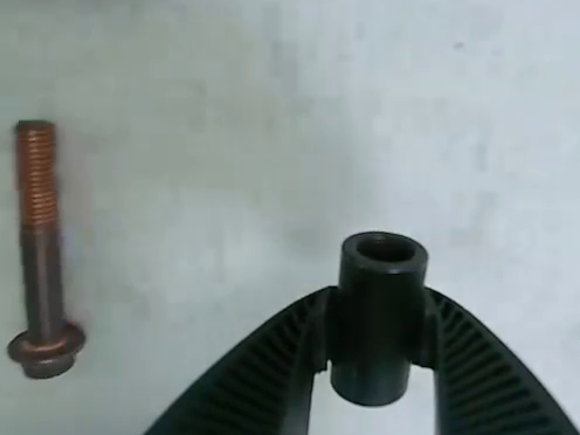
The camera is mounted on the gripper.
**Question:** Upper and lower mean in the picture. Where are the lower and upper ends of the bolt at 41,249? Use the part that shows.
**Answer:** 49,378 and 35,121

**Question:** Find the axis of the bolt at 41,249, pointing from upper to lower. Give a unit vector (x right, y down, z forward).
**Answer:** (-0.11, 0.93, 0.35)

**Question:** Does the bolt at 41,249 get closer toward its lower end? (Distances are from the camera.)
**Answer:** No

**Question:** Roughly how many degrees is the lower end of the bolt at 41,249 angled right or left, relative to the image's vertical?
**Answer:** Right by 3 degrees

